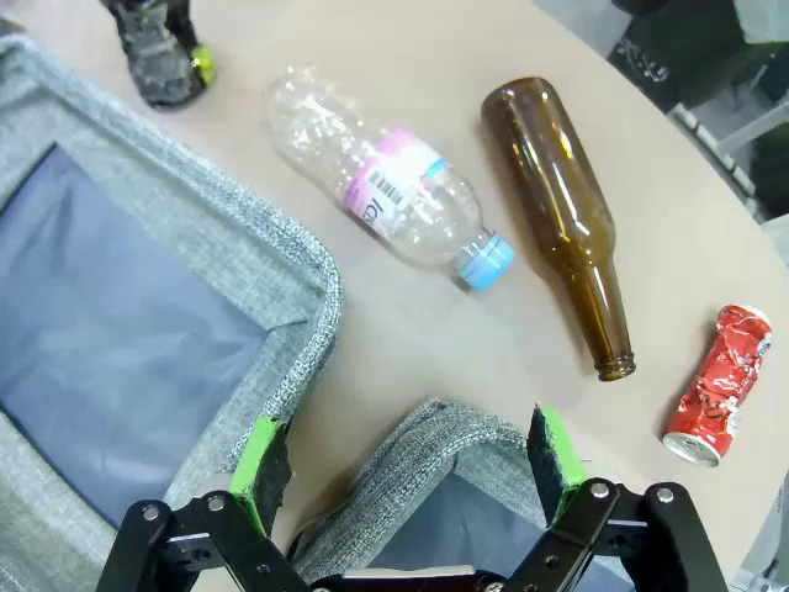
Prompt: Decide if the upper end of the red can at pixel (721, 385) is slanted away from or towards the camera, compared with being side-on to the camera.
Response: Away from the camera.

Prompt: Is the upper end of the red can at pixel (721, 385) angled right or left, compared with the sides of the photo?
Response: Right.

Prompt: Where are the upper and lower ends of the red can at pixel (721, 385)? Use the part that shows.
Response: (752, 307) and (684, 459)

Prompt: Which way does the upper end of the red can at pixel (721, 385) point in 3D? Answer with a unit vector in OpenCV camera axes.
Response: x=0.62, y=-0.76, z=0.19

